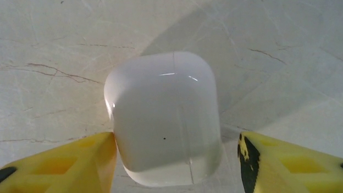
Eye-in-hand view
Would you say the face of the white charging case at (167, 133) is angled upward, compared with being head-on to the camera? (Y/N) N
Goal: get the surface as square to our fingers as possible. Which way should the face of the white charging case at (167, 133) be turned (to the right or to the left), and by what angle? Turn it 4° left
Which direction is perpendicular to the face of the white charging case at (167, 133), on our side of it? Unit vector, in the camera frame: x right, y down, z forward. x=0.05, y=0.40, z=-0.92
